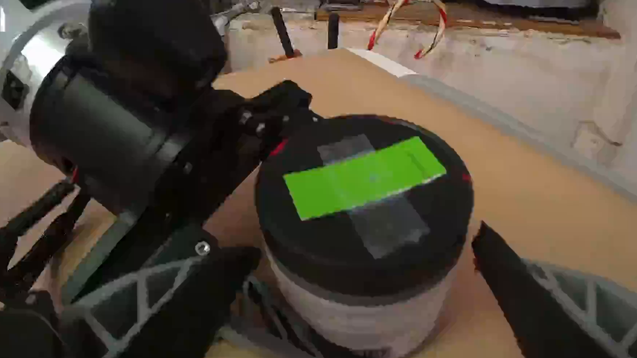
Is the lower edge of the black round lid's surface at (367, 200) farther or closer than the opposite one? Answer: Closer
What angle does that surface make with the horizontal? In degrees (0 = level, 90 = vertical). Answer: 8 degrees
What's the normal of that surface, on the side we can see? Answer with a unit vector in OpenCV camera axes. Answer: [-0.11, -0.67, -0.74]
